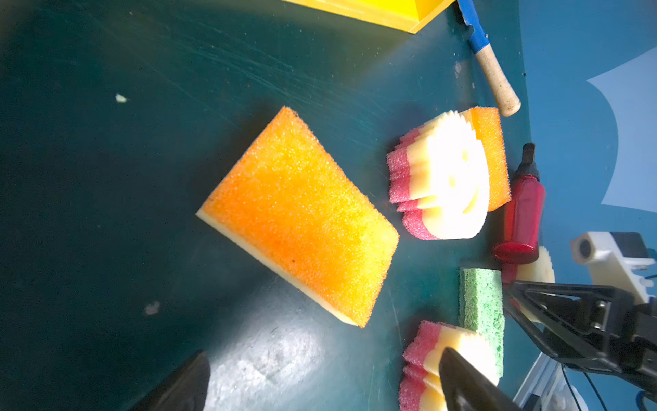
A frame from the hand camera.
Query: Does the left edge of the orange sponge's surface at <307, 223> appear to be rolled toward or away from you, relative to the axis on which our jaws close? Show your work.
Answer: Normal (right, down, forward): (0.57, -0.12, -0.81)
Line between the fingertips: (1.00, 0.00, 0.04)
Result: toward me
